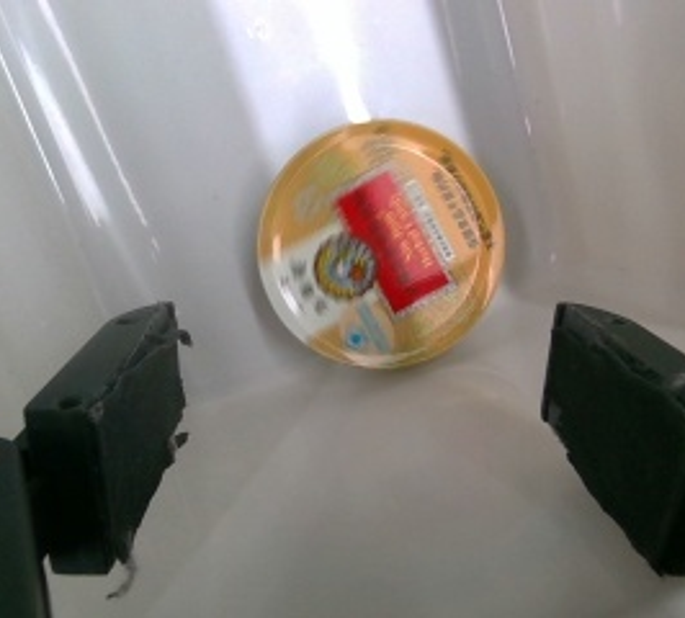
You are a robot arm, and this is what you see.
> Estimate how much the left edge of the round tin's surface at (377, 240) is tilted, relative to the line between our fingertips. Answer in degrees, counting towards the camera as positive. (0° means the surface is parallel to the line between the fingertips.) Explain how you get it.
Normal (right, down, forward): (0.09, 0.18, -0.98)
Line between the fingertips: (1.00, 0.01, 0.05)
Result: 2
